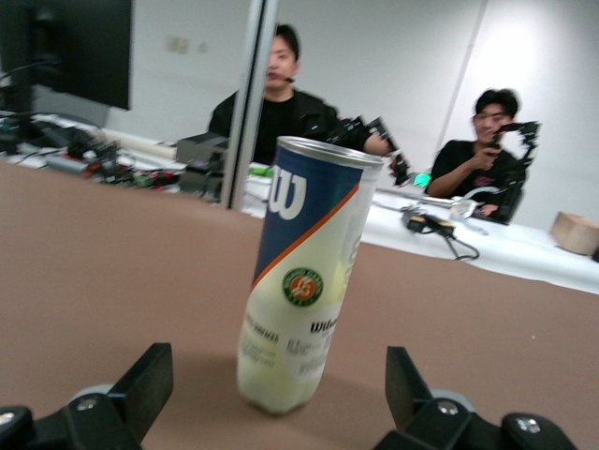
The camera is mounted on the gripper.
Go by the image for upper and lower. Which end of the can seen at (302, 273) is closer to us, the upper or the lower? Upper.
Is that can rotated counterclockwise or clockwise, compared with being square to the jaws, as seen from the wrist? CW.
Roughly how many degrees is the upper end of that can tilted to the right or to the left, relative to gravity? 0°.
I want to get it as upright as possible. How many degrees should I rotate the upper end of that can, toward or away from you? Turn it 1° away from me.
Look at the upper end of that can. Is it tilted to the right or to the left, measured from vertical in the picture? Right.
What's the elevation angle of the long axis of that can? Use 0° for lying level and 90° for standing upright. 89°.
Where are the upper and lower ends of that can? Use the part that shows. (335, 145) and (266, 411)
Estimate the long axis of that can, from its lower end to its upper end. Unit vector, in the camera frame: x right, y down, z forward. (0.22, -0.92, -0.32)
